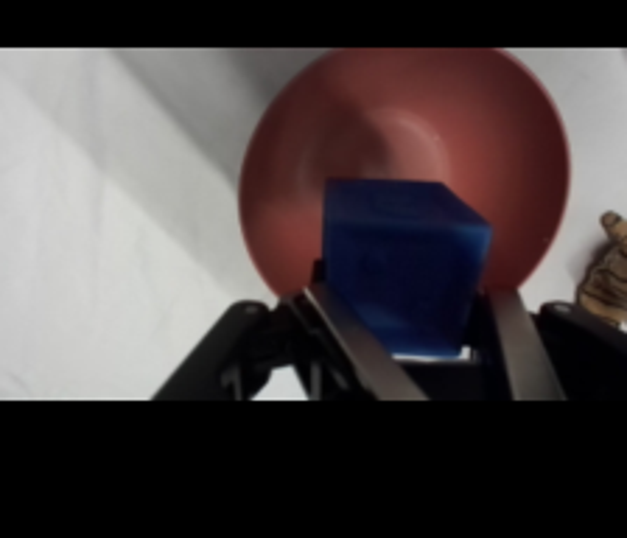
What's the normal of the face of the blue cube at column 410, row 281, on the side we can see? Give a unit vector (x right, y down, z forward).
x=-0.08, y=0.44, z=-0.90
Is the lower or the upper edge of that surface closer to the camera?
Upper
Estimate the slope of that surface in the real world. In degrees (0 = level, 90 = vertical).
5°
